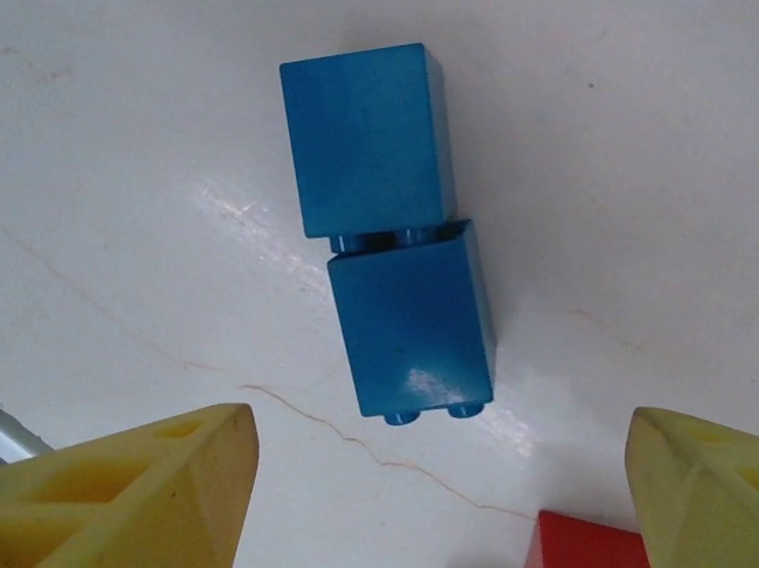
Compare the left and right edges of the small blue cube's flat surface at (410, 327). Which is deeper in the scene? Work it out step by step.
Normal (right, down, forward): [-0.23, 0.26, -0.94]
Result: The left edge.

